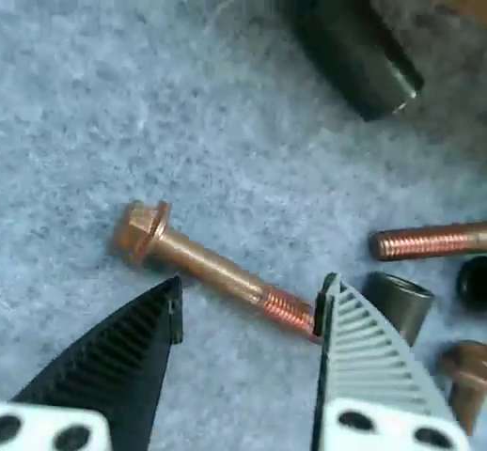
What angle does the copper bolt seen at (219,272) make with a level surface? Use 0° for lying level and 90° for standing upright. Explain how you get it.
Ends: right (322,330); left (120,217)
Axis, left to right (right, down, forward): [0.82, 0.49, 0.28]
Up: [0.21, 0.22, -0.95]
Result: 1 degree

